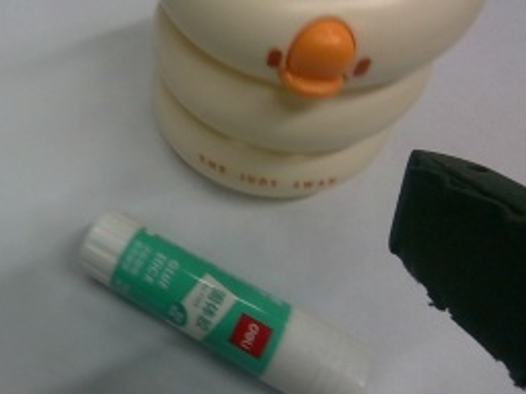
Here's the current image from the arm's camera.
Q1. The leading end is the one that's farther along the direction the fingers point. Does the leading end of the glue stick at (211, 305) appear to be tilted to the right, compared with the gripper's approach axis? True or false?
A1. False

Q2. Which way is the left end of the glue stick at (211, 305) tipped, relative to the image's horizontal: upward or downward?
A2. Up

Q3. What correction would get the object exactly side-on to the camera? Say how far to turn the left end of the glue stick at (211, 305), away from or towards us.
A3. 0 degrees

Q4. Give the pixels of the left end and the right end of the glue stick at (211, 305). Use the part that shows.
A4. (84, 235) and (365, 390)

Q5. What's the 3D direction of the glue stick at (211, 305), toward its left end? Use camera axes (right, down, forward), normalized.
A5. [-0.91, -0.42, 0.00]

